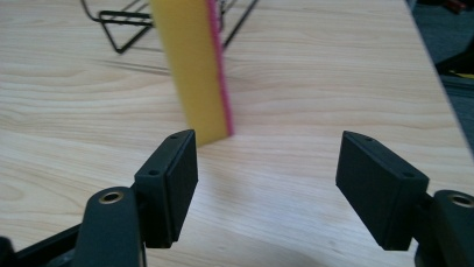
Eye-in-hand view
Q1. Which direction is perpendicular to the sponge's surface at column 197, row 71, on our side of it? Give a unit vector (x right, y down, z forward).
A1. x=0.29, y=0.70, z=-0.66

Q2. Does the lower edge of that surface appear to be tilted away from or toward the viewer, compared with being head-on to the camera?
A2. away from the viewer

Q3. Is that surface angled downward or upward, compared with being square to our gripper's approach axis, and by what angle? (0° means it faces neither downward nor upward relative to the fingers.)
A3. 31 degrees downward

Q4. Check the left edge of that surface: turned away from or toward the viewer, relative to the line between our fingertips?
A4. toward the viewer

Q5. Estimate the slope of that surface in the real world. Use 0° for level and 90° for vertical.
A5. 89 degrees

